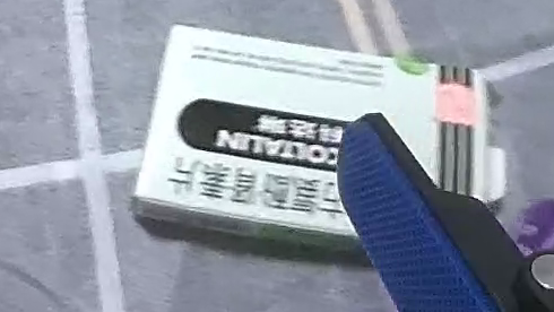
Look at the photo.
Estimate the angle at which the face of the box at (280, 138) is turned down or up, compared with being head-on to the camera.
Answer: up by 22 degrees
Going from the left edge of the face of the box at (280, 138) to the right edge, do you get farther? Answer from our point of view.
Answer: yes
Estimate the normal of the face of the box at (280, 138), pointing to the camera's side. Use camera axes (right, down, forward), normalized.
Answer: (0.21, -0.34, -0.92)
